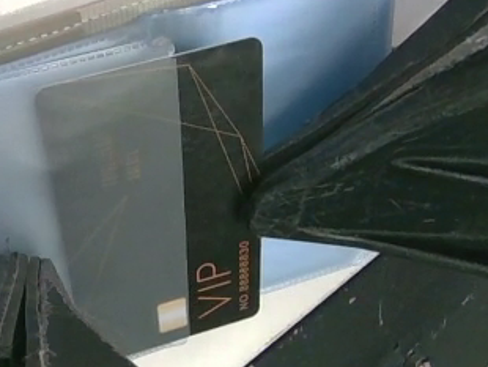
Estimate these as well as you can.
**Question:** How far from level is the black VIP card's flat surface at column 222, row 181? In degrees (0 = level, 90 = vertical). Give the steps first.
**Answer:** Normal (right, down, forward): [0.51, 0.39, -0.76]
Up: [0.70, 0.29, -0.65]
Result: 14°

